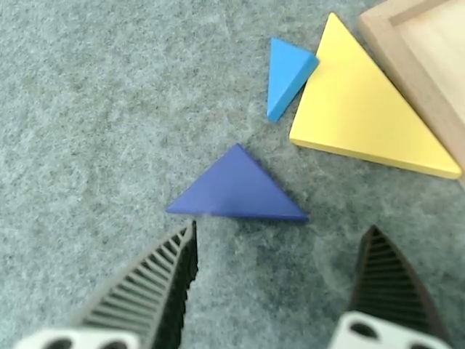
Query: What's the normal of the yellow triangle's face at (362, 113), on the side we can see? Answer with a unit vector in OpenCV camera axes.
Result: (-0.29, -0.25, -0.92)
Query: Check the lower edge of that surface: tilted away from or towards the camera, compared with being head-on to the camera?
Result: towards the camera
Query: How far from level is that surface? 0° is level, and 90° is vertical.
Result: 2°
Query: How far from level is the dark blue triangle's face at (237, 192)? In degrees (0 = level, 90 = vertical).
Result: 3°
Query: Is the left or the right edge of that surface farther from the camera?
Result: the left edge
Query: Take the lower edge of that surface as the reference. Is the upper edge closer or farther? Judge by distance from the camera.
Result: farther
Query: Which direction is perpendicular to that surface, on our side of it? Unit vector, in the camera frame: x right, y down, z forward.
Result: (-0.31, -0.23, -0.92)
